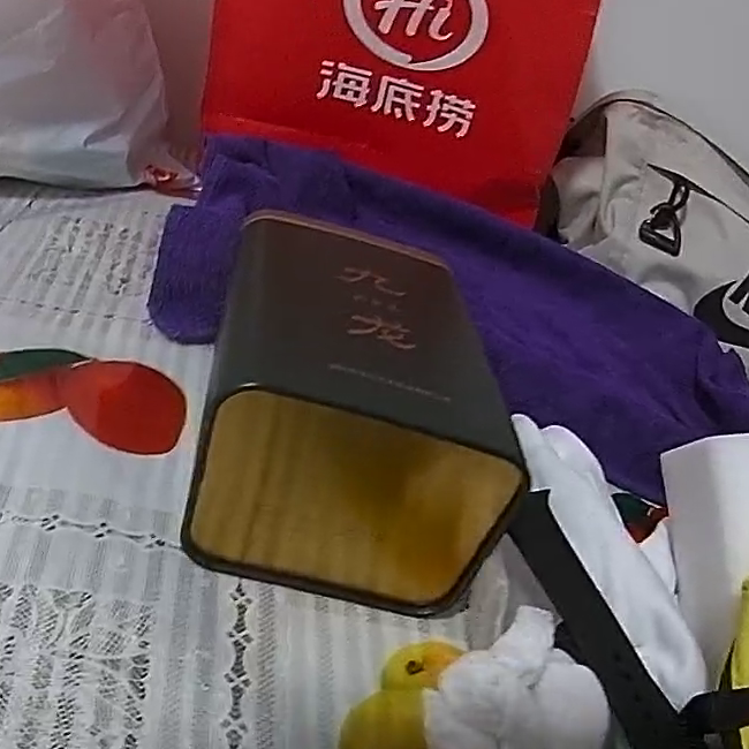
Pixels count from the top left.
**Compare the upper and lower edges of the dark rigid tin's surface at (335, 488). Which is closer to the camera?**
upper

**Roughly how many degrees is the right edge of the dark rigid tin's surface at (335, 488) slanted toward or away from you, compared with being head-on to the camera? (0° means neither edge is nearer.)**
0 degrees

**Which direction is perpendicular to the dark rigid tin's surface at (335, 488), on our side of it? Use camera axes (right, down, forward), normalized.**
(0.05, 0.54, -0.84)

